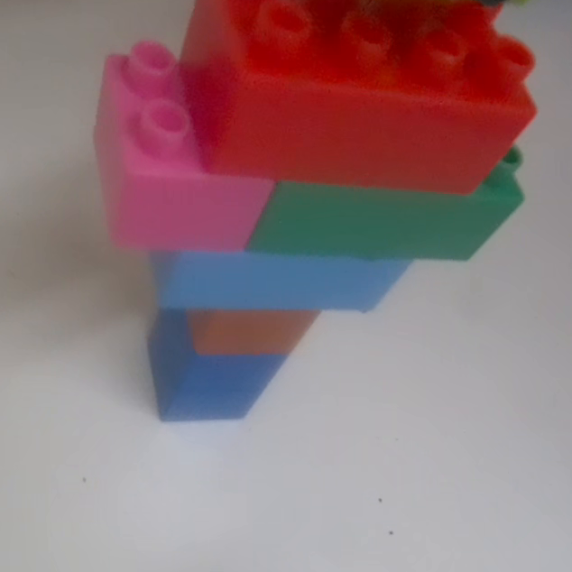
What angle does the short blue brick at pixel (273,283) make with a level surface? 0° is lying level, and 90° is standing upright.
0 degrees
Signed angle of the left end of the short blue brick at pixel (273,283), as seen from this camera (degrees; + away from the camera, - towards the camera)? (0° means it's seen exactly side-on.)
-28
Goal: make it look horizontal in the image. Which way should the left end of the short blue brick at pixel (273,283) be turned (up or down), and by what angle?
Turn it down by 2 degrees
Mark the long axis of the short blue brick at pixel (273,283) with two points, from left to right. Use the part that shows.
(150,279) and (406,287)
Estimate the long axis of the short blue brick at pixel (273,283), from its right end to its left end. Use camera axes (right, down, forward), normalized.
[-0.88, -0.05, -0.47]
